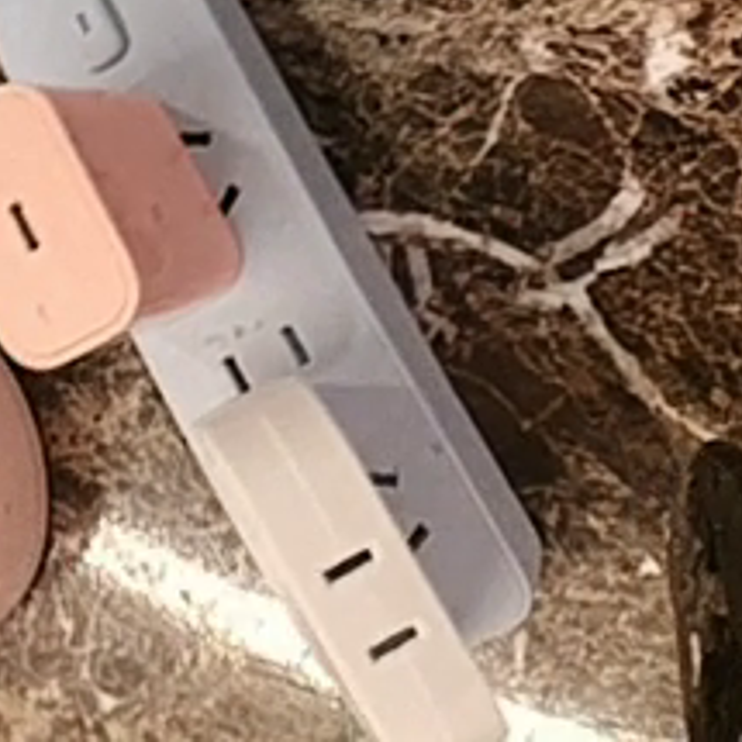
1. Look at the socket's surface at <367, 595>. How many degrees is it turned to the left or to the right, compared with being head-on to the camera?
11° right.
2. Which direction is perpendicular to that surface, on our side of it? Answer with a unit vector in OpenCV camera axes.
(0.19, -0.01, -0.98)
